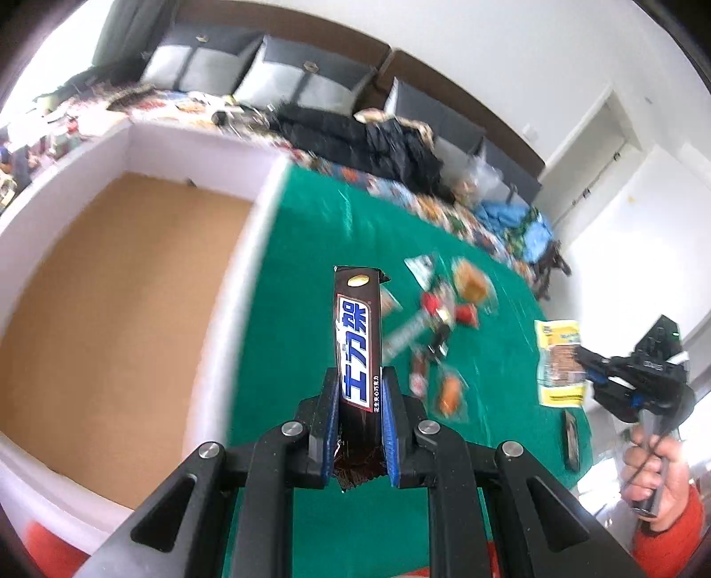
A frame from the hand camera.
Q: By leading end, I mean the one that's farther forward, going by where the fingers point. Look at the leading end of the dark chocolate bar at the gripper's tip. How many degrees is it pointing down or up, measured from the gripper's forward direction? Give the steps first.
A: Ends: upper (357,266); lower (360,489)
Axis, lower to upper (right, down, forward): x=-0.01, y=-0.95, z=0.32
Fingers: x=0.00, y=-0.20, z=0.98
Result: up by 59 degrees
